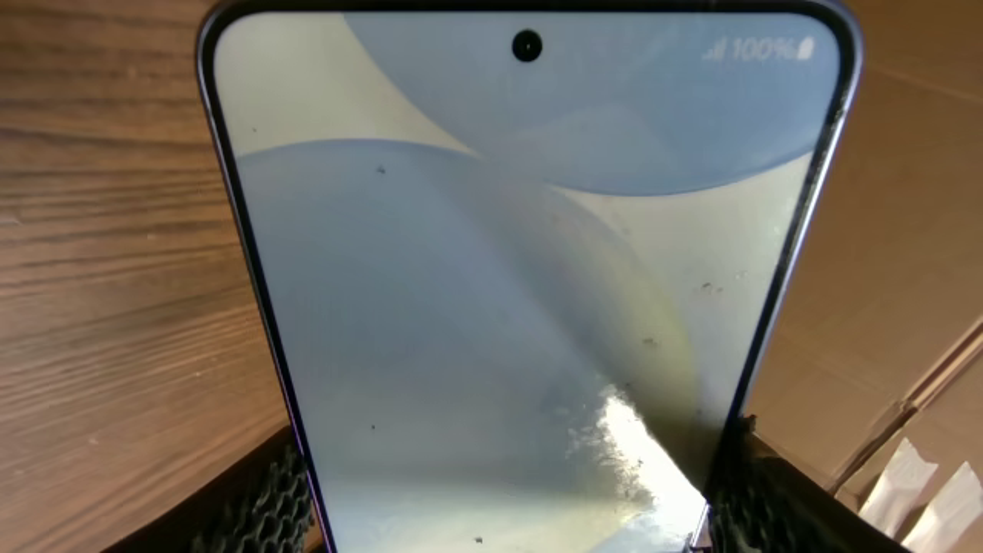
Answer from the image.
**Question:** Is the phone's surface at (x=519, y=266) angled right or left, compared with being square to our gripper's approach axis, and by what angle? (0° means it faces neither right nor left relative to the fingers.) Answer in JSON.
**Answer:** {"direction": "left", "degrees": 3}

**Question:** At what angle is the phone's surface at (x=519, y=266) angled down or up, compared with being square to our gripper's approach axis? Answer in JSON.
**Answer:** {"direction": "down", "degrees": 3}

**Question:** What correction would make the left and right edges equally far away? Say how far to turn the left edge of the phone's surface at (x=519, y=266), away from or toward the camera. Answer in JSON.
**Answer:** {"turn": "none", "degrees": 0}

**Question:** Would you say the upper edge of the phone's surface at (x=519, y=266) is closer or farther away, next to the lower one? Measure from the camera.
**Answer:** Closer

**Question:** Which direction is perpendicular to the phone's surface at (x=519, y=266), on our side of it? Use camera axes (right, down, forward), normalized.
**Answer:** [-0.05, 0.48, -0.87]

